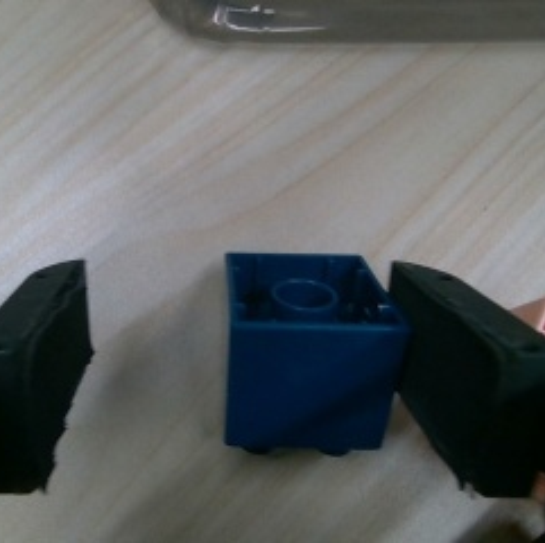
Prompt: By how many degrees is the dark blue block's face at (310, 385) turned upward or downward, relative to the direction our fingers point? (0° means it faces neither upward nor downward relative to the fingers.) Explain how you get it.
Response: Normal (right, down, forward): [0.20, 0.34, -0.92]
Fingers: [-0.15, -0.30, 0.94]
Result: Down by 3°

